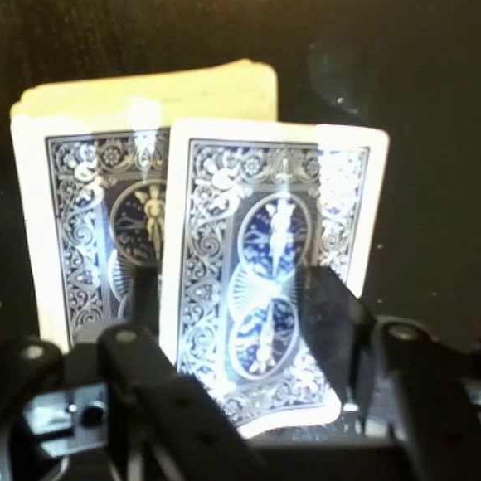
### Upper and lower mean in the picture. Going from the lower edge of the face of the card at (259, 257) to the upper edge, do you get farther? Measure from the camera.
nope

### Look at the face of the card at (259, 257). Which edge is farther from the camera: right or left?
right

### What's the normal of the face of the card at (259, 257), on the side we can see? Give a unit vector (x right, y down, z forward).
[0.37, 0.29, -0.88]

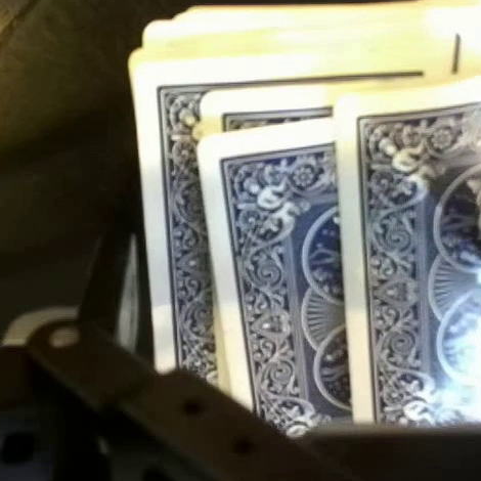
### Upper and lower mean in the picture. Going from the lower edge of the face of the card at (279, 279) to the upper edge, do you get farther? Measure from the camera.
nope

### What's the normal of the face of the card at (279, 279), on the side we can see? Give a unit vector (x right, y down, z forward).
[0.07, 0.41, -0.91]

